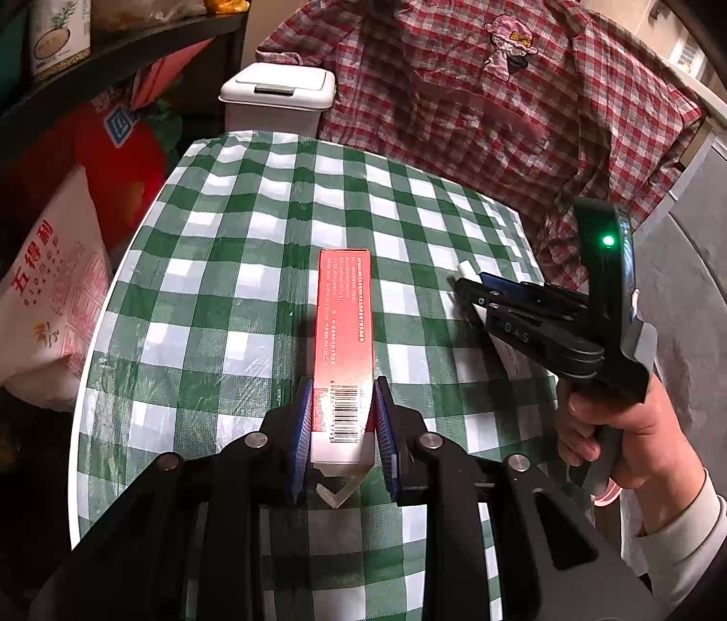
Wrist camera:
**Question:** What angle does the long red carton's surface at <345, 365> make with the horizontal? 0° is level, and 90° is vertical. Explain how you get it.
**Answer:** Normal (right, down, forward): x=0.15, y=-0.44, z=-0.89
Up: x=0.31, y=-0.49, z=-0.81
Result: 11°

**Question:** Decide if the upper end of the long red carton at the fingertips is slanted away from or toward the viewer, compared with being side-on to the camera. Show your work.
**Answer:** Ends: upper <344, 249>; lower <342, 506>
Axis, lower to upper (right, down, forward): x=-0.02, y=-0.90, z=0.42
Result: Away

